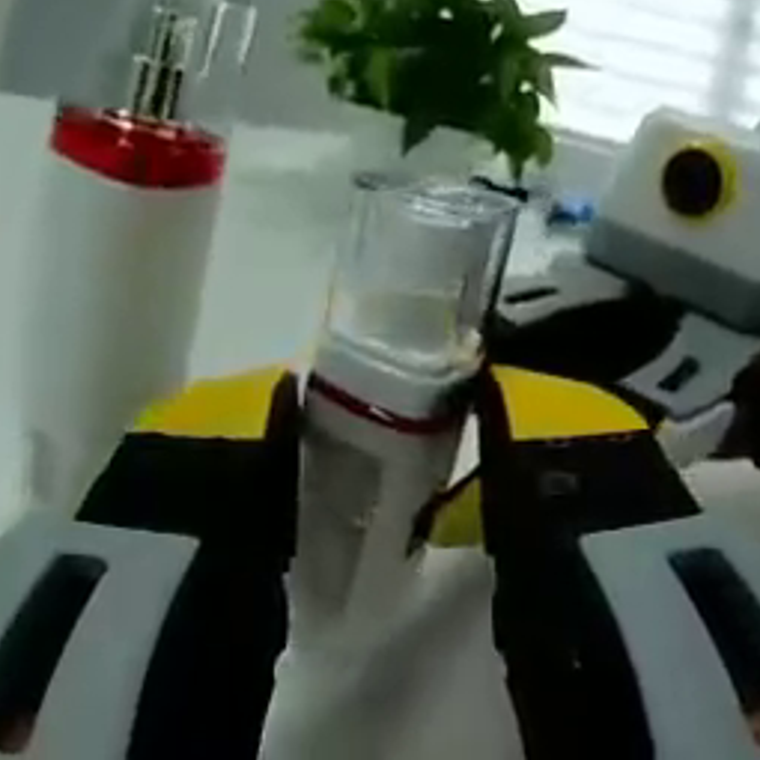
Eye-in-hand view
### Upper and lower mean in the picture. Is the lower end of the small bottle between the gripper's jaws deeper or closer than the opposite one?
deeper

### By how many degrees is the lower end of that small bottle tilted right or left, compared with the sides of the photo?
14° left

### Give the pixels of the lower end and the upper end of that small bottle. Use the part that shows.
(323, 651) and (439, 180)

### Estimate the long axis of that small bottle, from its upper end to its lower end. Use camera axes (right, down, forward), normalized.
[-0.20, 0.89, 0.41]

